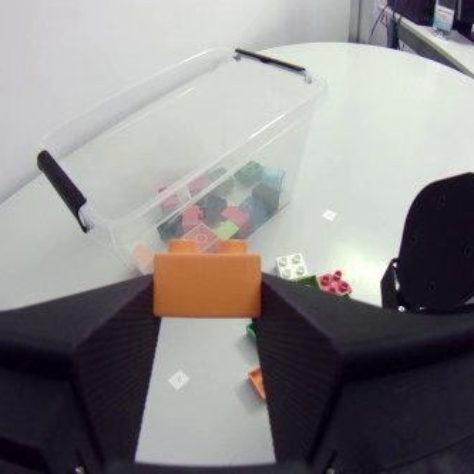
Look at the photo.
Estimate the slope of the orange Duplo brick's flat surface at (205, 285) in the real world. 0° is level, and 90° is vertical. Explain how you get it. Normal (right, down, forward): x=0.10, y=-0.06, z=-0.99
Up: x=-0.05, y=-0.59, z=-0.81
Result: 34 degrees
